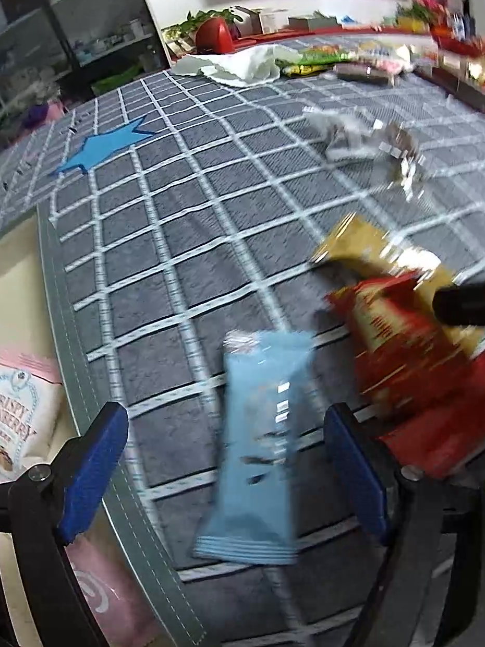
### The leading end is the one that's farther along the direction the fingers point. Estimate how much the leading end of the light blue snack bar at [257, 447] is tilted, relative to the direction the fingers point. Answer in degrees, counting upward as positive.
51

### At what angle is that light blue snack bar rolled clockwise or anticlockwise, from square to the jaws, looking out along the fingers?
Clockwise by 7°

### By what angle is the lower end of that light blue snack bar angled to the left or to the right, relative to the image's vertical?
To the left by 5°

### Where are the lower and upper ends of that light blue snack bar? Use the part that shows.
[246, 564] and [264, 327]

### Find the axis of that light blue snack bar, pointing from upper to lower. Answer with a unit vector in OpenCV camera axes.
(-0.07, 0.91, -0.41)

